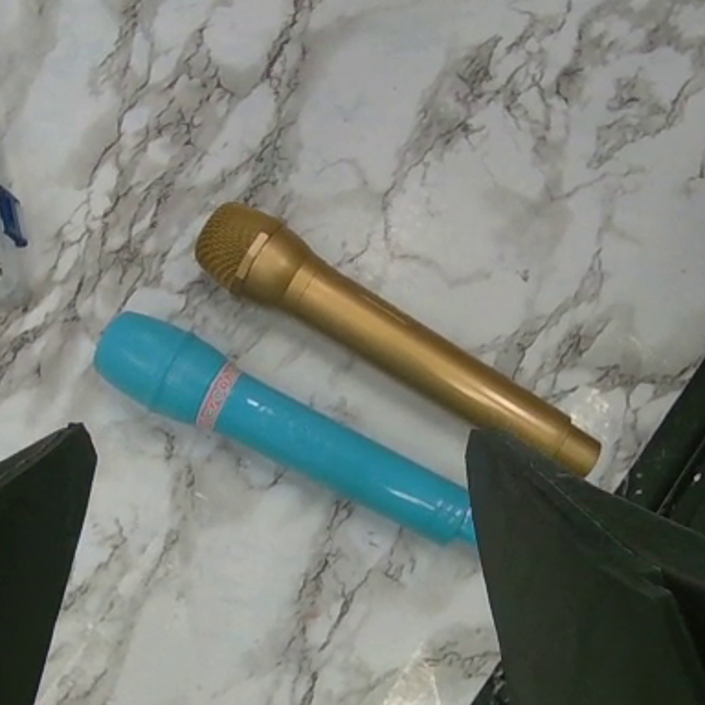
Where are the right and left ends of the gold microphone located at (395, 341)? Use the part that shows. (595, 462) and (204, 225)
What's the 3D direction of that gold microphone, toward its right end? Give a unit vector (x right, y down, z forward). x=0.85, y=0.52, z=0.02
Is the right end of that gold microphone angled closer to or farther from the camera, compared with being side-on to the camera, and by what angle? farther by 4 degrees
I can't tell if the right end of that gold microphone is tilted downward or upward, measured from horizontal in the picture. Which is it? down
